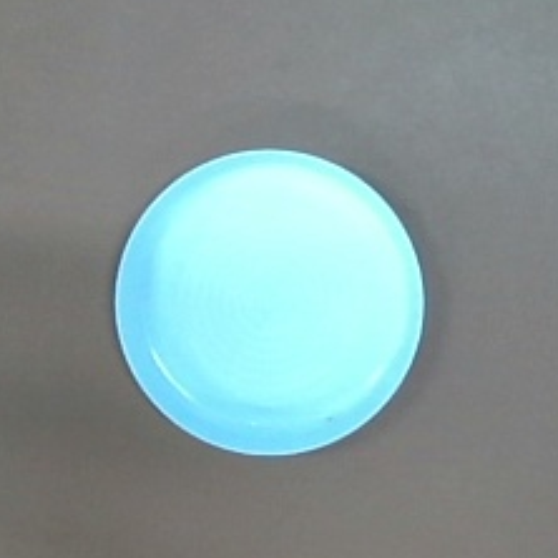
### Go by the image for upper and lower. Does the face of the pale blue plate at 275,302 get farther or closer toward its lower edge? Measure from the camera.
farther

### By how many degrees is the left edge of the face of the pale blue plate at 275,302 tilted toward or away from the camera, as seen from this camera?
3° away from the camera

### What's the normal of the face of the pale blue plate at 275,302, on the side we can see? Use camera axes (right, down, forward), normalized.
[-0.05, 0.13, -0.99]

